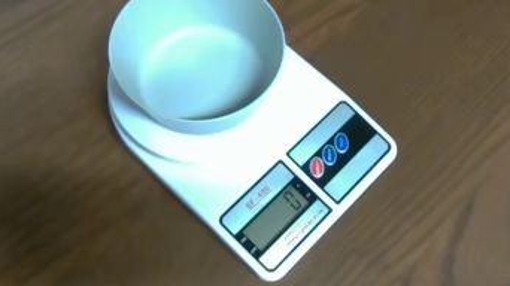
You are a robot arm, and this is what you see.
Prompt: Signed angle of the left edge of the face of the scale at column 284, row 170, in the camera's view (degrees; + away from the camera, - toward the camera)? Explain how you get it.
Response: Normal (right, down, forward): [0.11, -0.35, -0.93]
Result: -10

